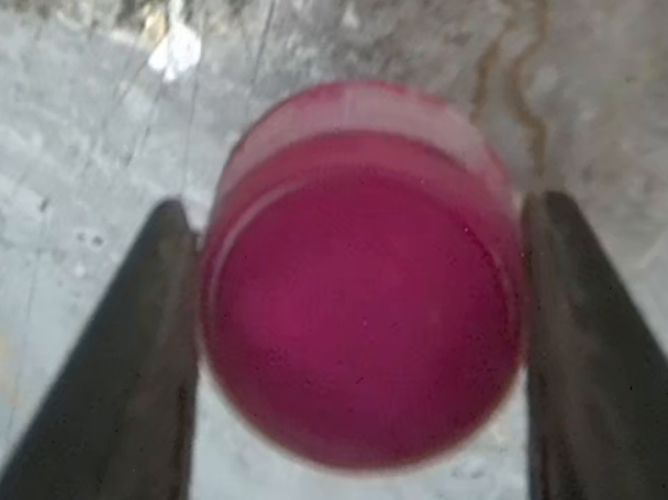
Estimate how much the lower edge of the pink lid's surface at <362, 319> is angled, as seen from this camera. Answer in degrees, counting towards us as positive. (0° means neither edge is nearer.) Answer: -32
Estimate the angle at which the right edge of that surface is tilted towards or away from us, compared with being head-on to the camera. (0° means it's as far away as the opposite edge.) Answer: Towards by 6 degrees
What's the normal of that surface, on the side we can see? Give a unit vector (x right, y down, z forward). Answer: [-0.11, 0.48, -0.87]
